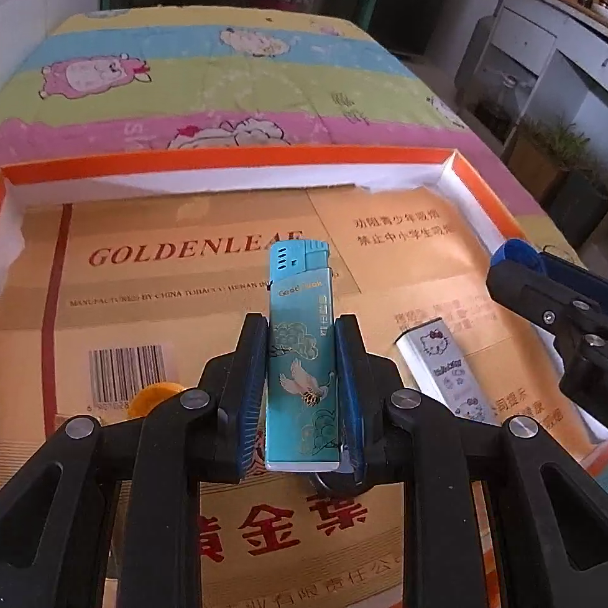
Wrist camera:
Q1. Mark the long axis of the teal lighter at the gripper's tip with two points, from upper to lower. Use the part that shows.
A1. [301, 239] and [300, 472]

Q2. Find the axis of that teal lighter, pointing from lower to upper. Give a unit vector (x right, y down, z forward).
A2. x=0.00, y=-0.87, z=0.49

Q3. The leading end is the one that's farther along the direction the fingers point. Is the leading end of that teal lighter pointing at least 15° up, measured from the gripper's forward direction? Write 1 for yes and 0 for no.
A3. 1

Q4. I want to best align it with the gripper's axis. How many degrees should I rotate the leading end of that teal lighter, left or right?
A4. 0°

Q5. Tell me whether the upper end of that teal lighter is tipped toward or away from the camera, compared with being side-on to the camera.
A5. away

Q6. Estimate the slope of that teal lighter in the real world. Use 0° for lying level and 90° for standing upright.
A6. 5°

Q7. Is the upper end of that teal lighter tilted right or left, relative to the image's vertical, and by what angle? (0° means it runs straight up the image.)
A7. 0°

